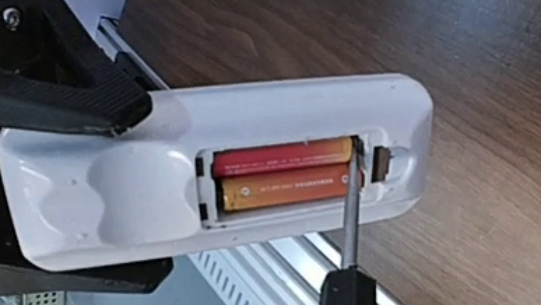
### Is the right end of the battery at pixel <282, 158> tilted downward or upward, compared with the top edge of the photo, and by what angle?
Upward by 7°.

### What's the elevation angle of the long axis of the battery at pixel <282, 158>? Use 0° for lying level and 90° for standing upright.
63°.

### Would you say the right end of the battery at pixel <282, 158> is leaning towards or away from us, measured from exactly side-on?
Away from us.

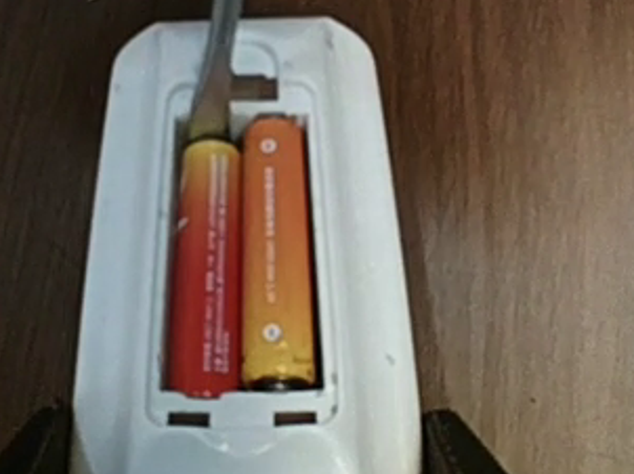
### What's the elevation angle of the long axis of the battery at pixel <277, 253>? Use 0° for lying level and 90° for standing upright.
14°.

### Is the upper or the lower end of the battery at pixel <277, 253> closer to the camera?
The lower end.

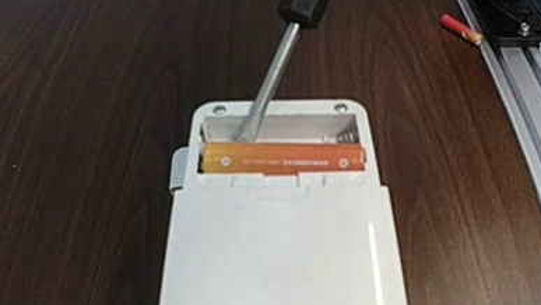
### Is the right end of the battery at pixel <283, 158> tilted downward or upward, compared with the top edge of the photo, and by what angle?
0°.

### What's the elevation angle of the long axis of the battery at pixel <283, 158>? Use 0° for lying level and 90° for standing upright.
7°.

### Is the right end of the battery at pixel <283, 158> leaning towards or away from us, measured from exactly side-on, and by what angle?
Away from us by 1°.

